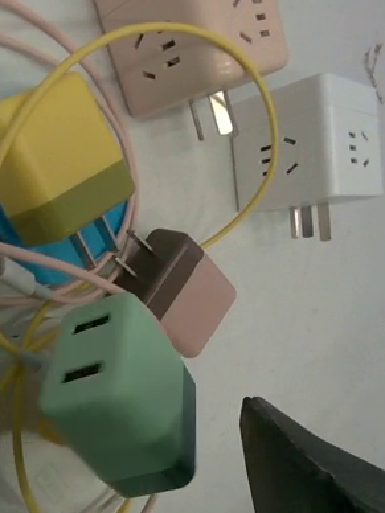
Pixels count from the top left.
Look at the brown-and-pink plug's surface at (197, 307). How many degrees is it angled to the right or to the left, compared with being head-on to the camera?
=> 46° right
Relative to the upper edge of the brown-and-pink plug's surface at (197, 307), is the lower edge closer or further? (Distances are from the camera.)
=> further
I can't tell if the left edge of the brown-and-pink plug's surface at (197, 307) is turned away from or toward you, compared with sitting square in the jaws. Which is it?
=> toward
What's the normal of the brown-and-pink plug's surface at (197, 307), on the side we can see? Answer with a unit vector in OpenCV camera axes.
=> x=0.70, y=0.13, z=-0.71
